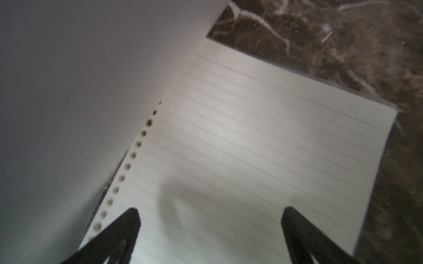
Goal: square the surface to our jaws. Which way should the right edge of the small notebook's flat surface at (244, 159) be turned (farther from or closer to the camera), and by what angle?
turn it 6 degrees farther from the camera

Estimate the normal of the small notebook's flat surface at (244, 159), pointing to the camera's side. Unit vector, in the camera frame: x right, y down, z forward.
(-0.10, -0.14, -0.99)

